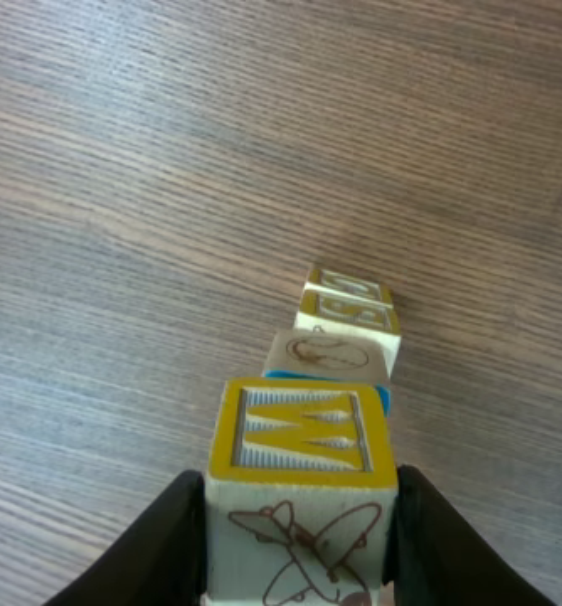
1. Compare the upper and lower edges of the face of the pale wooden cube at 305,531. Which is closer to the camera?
The upper edge
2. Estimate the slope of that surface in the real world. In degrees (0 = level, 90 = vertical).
6 degrees
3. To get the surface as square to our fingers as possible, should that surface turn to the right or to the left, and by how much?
Turn it 1 degree to the left
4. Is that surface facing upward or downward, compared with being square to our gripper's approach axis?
Upward
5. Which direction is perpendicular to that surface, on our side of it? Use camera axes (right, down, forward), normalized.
(-0.02, 0.30, -0.95)
